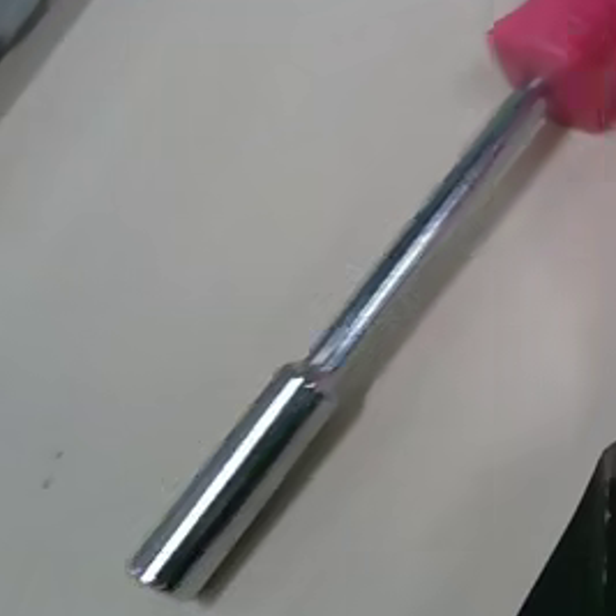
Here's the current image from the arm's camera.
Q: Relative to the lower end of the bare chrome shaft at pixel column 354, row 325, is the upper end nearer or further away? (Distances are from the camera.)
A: Further away
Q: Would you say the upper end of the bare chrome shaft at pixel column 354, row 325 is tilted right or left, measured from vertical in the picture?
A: Right
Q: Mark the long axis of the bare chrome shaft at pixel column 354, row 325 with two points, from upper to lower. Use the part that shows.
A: column 541, row 86 and column 151, row 587
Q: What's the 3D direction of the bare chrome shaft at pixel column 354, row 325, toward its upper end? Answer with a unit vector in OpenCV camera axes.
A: (0.60, -0.79, 0.15)
